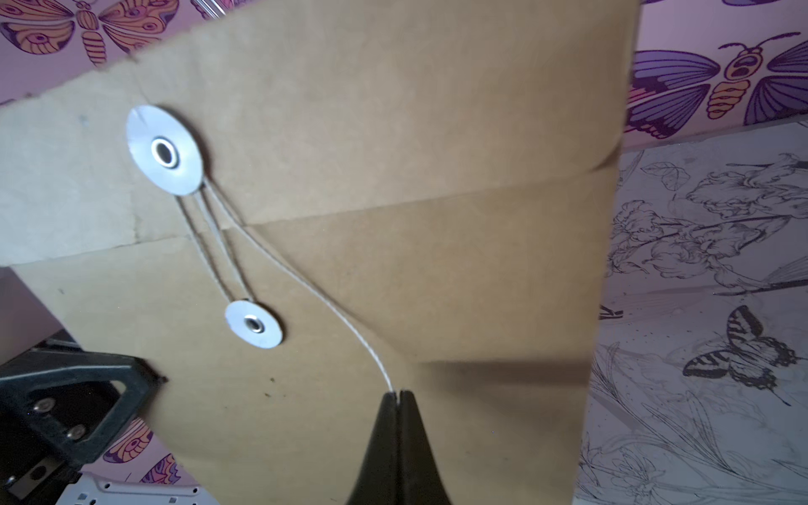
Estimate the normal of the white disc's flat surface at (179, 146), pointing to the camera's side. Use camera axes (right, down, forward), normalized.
x=-0.21, y=0.47, z=-0.86
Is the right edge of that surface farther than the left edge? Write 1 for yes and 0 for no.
0
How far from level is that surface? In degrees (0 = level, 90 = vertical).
69°.
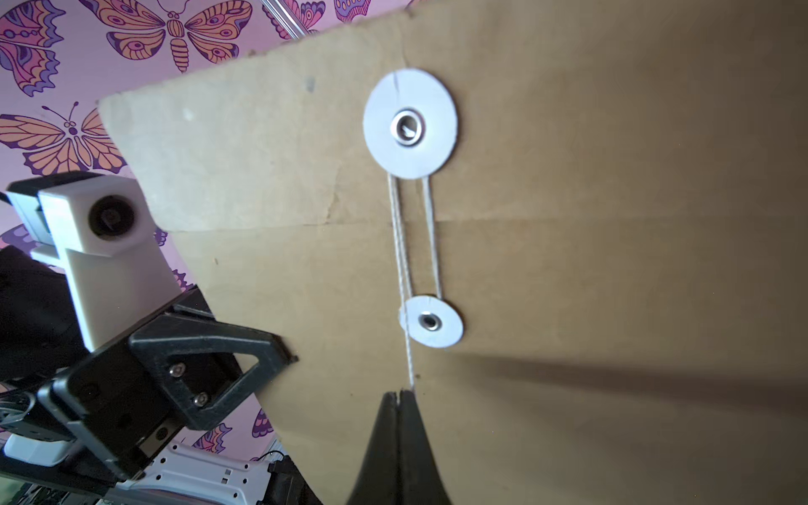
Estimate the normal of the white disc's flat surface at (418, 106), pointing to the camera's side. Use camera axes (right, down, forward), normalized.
x=-0.31, y=0.47, z=-0.83
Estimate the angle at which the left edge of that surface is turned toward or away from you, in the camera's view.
Away by 15°.
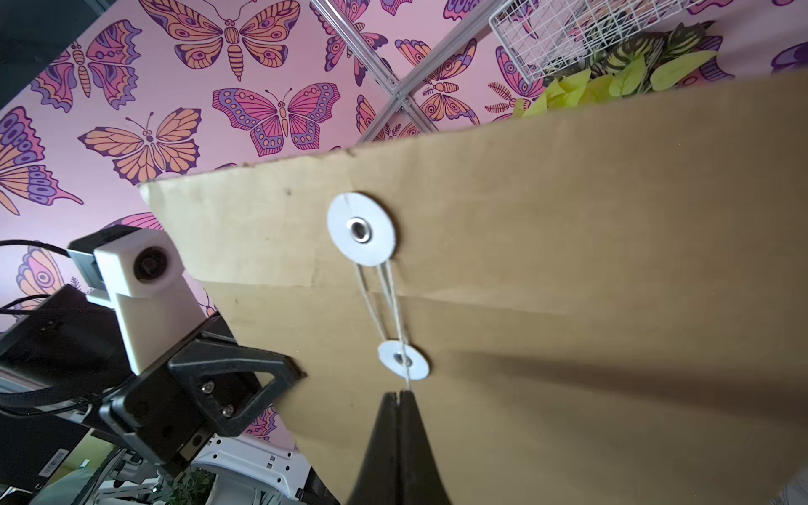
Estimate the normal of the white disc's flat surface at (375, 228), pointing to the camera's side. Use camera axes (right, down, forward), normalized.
x=-0.42, y=0.55, z=-0.72
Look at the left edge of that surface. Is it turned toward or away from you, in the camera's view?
Away.
